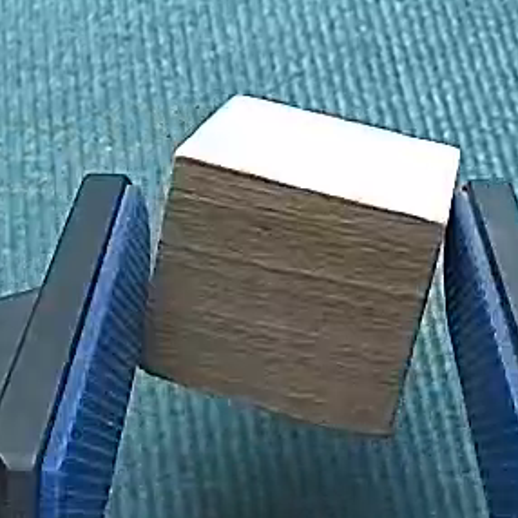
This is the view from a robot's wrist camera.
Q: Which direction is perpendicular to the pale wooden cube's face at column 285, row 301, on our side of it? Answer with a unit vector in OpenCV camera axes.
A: x=-0.23, y=0.38, z=-0.89
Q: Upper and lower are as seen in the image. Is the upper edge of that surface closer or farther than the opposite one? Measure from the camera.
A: closer
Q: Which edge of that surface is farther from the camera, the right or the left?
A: the left edge
